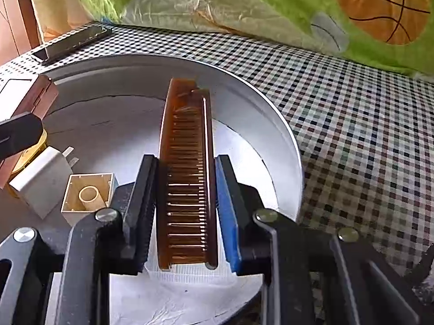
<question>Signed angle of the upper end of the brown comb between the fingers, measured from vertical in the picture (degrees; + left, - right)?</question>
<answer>0</answer>
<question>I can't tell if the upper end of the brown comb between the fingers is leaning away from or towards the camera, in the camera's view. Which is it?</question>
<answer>away</answer>
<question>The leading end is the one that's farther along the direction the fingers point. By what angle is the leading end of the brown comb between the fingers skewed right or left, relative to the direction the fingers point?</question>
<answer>0 degrees</answer>
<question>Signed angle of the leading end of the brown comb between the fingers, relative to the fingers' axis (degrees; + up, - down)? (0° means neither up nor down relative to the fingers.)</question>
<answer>35</answer>
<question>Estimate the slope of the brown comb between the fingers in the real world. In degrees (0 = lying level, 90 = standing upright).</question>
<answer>17 degrees</answer>
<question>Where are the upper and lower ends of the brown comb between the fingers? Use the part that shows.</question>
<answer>column 186, row 78 and column 187, row 269</answer>
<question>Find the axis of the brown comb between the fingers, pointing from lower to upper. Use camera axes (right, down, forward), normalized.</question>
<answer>x=-0.06, y=-0.90, z=0.42</answer>
